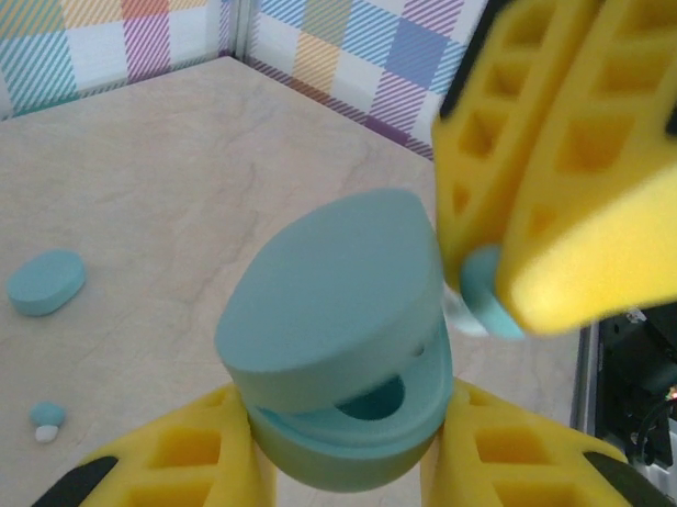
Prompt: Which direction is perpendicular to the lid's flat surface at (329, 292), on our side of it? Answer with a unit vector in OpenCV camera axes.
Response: (-0.35, -0.74, -0.58)

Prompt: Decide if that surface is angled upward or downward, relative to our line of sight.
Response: Up

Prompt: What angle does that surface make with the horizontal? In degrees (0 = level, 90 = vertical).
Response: 35°

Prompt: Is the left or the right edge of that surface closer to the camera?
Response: Right

